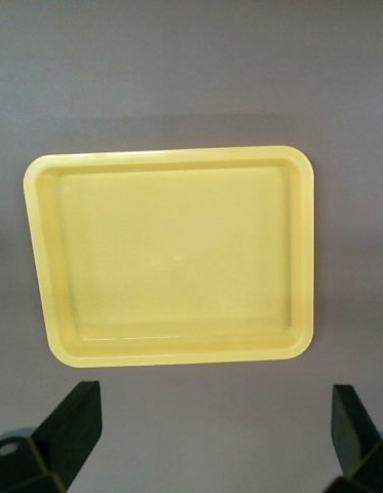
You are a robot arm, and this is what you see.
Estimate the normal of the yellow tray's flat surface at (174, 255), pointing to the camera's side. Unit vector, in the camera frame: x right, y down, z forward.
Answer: [-0.11, 0.22, -0.97]
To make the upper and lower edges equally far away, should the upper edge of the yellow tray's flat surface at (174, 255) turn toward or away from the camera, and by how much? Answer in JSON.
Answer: {"turn": "away", "degrees": 14}
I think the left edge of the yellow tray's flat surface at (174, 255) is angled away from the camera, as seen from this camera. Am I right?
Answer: Yep
